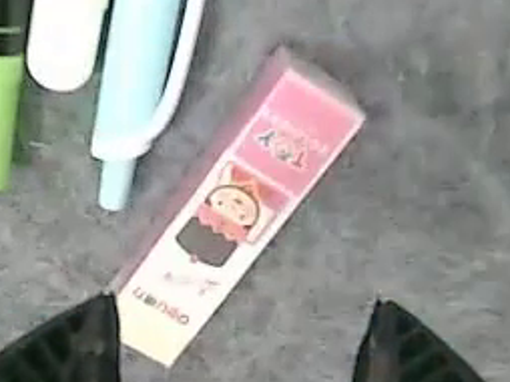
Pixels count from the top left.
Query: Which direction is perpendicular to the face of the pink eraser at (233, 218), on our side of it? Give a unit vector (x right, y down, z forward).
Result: x=0.03, y=0.34, z=-0.94
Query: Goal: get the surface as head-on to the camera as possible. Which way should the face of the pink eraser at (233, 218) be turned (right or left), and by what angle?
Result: 0°
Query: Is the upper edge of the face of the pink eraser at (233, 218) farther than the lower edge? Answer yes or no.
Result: no
